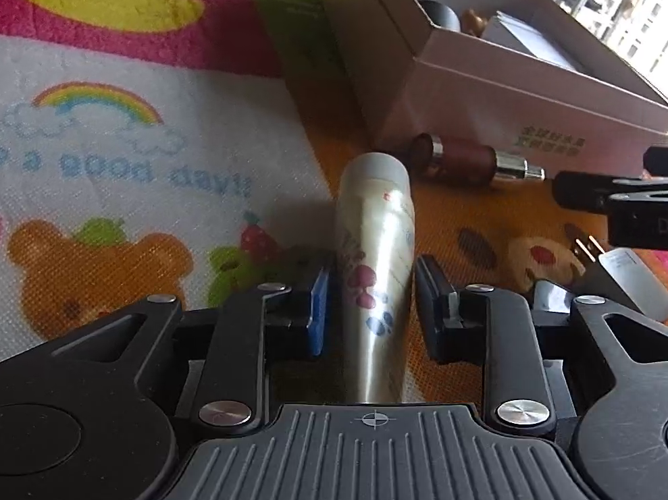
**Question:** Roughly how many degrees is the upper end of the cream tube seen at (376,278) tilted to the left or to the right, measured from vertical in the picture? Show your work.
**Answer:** Ends: upper (378,152); lower (373,404)
Result: To the right by 1°

